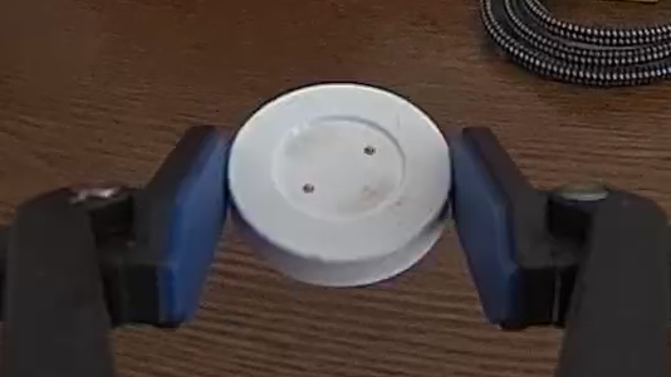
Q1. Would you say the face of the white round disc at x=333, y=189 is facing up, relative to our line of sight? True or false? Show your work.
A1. Normal (right, down, forward): [-0.02, -0.54, -0.84]
Result: true

